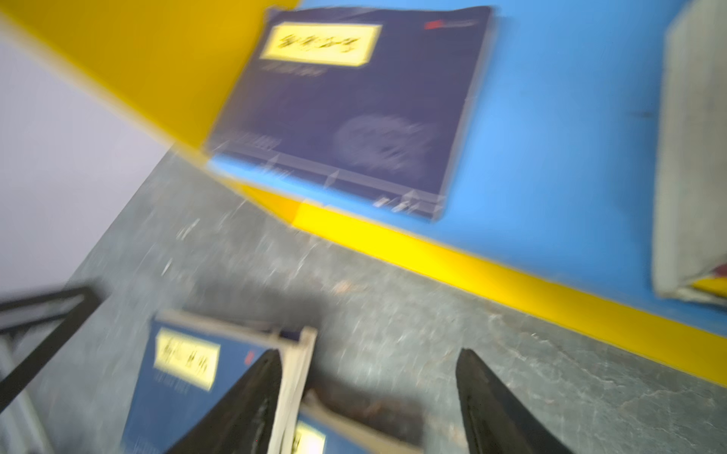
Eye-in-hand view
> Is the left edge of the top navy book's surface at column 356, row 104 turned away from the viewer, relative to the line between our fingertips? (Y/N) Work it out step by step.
Normal (right, down, forward): [-0.28, -0.25, -0.93]
Line between the fingertips: [1.00, 0.00, 0.00]
Result: Y
